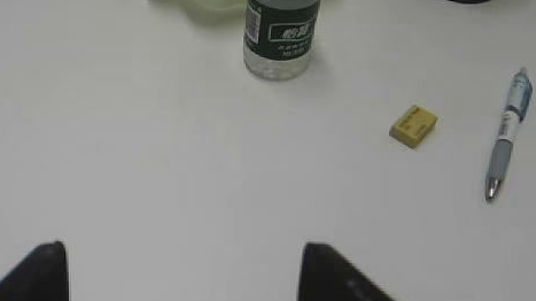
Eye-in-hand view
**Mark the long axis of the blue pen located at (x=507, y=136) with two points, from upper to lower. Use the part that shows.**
(x=527, y=68) and (x=487, y=201)

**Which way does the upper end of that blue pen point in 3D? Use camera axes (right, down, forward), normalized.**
x=0.42, y=-0.69, z=0.60

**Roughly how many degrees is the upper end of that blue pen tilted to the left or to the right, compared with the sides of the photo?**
To the right by 17 degrees.

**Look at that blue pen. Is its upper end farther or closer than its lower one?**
Farther.

